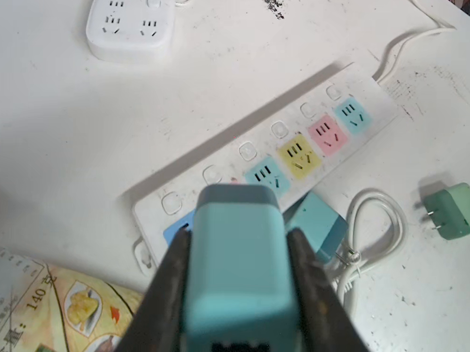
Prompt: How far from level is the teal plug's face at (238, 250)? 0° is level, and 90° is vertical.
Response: 41 degrees.

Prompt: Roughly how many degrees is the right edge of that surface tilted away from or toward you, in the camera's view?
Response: Away by 3 degrees.

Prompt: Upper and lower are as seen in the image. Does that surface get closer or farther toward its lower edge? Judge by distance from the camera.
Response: Closer.

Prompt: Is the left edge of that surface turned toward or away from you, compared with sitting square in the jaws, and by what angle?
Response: Toward by 2 degrees.

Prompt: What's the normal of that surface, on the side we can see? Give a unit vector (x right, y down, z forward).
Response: [0.03, -0.85, -0.53]

